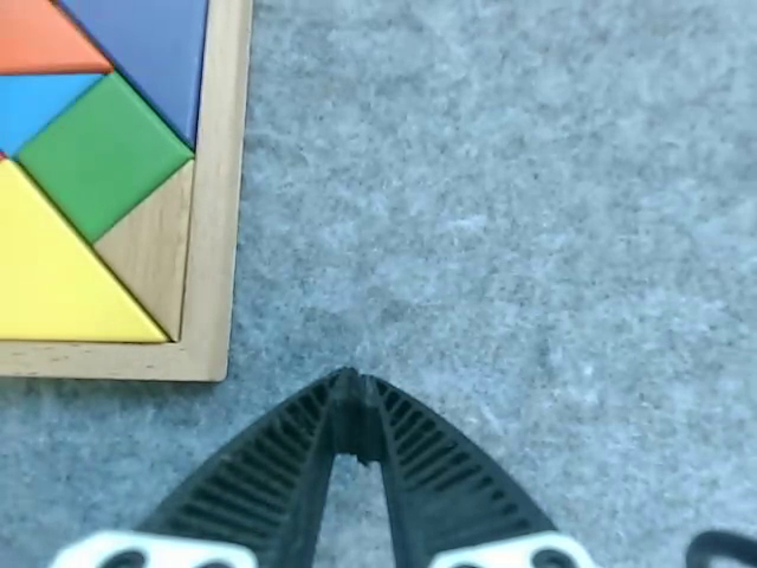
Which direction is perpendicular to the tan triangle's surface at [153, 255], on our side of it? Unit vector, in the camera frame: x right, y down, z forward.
[-0.04, -0.14, -0.99]
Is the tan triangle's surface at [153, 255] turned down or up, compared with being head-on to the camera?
up
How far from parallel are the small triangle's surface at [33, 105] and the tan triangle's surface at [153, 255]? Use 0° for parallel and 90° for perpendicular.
3°
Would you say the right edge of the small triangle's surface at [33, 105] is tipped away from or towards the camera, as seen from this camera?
towards
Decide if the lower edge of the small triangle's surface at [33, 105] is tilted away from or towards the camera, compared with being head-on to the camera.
towards
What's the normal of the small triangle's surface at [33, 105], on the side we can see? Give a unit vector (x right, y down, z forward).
[-0.08, -0.17, -0.98]
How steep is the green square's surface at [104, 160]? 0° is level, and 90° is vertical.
1°
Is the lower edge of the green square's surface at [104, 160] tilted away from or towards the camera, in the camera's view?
towards
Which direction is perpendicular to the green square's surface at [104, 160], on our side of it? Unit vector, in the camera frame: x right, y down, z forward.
[-0.06, -0.15, -0.99]
